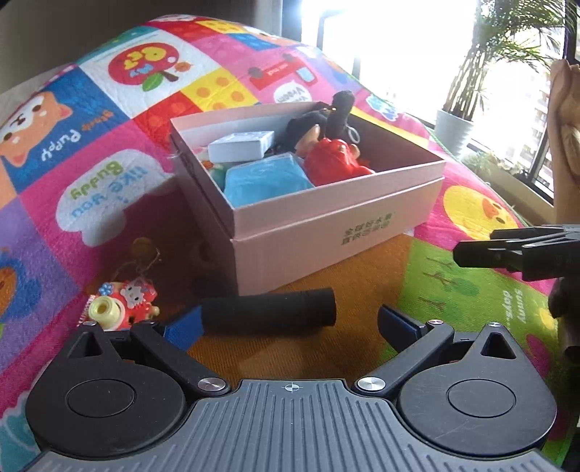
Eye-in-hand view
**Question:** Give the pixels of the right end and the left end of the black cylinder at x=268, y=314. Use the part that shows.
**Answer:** x=335, y=307 and x=201, y=318

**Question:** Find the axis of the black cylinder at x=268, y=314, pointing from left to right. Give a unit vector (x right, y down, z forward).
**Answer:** [0.99, -0.07, 0.10]

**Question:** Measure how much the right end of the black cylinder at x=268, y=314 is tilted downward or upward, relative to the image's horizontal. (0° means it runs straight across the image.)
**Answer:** up by 5 degrees

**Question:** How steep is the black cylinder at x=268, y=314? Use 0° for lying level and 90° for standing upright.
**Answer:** 3 degrees

